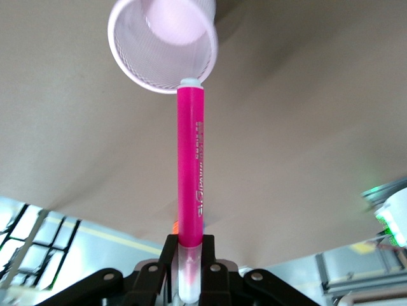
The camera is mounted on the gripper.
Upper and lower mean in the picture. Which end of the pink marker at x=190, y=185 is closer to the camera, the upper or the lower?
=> upper
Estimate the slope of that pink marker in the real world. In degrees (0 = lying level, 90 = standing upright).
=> 41°
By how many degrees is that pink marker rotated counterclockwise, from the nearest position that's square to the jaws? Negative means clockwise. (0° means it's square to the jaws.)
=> -2
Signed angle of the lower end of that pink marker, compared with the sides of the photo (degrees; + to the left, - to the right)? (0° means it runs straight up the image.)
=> 0
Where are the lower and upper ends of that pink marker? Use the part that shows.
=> x=190, y=303 and x=190, y=78
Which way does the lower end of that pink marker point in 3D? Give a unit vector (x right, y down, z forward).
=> x=-0.01, y=0.99, z=0.15
